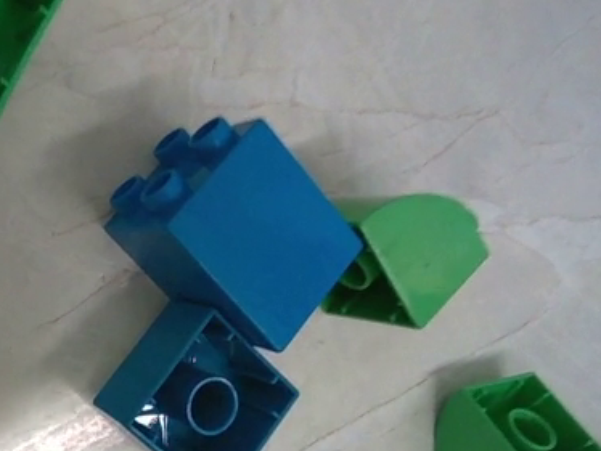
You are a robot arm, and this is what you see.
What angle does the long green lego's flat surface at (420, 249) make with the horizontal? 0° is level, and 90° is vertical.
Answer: 1°
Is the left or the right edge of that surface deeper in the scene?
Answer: Right
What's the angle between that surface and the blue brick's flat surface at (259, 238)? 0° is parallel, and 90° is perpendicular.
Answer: 1°
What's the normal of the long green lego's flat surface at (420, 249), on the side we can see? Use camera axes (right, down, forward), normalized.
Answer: (0.63, -0.02, -0.77)
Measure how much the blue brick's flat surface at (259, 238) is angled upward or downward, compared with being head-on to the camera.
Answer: 1° down
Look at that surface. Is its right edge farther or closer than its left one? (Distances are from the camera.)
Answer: Farther
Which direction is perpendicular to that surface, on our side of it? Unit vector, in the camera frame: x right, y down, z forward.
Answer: (0.63, -0.01, -0.78)
